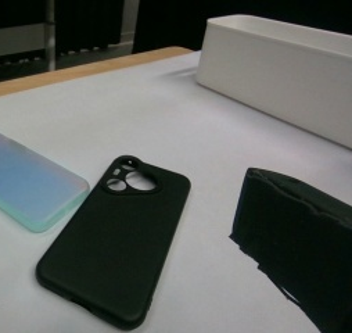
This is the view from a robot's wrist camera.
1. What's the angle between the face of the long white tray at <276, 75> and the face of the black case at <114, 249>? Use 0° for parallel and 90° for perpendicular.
86°
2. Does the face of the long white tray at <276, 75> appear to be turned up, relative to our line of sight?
no
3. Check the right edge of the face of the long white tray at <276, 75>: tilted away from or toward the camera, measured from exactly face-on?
toward the camera
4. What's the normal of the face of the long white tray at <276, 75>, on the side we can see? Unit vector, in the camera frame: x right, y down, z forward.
(-0.67, 0.34, -0.65)
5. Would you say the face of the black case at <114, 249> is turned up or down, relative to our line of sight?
up
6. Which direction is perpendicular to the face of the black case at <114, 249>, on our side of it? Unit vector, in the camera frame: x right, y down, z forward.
(0.24, -0.79, -0.56)
